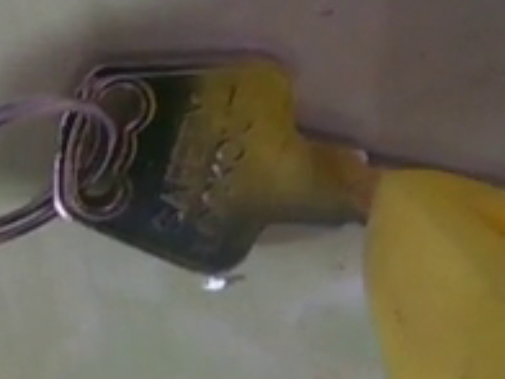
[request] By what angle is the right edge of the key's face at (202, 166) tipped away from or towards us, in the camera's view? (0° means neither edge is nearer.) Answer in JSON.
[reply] {"direction": "away", "degrees": 16}
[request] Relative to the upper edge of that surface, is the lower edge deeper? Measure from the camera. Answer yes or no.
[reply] Yes.
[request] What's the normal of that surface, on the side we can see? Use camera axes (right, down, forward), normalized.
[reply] (0.28, 0.49, -0.83)
